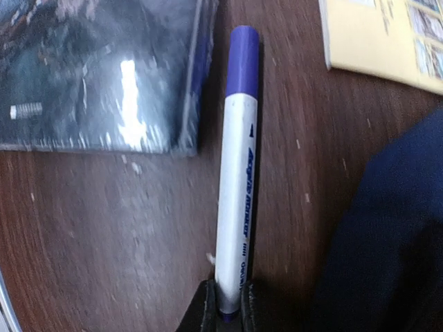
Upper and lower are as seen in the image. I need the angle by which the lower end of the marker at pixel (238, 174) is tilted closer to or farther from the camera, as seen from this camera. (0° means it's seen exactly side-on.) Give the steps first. Ends: lower (226, 321); upper (245, 26)
Axis, upper to lower (right, down, forward): (-0.06, 1.00, 0.00)
Result: 2 deg farther
